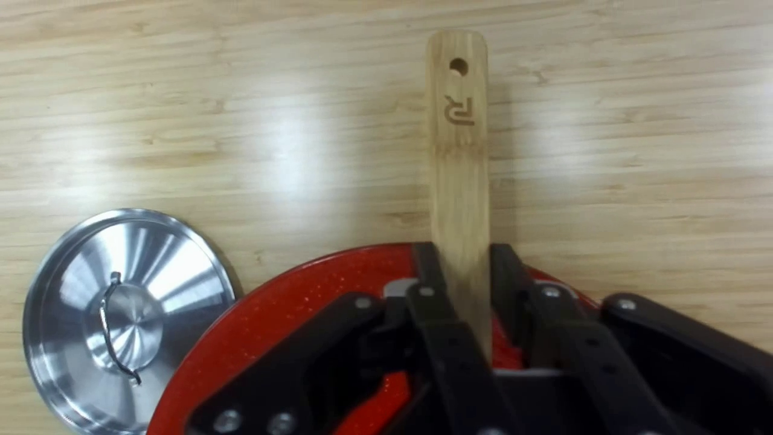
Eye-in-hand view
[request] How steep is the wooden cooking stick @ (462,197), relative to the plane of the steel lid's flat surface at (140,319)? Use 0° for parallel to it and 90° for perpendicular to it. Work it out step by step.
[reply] Ends: upper (450,29); lower (473,359)
Axis, lower to upper (right, down, forward): x=-0.07, y=-1.00, z=0.00
Other normal: x=-0.15, y=-0.08, z=-0.99
Result: 5 degrees
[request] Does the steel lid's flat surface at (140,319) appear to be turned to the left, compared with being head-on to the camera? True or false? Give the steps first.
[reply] Normal (right, down, forward): x=-0.15, y=-0.08, z=-0.99
Result: true
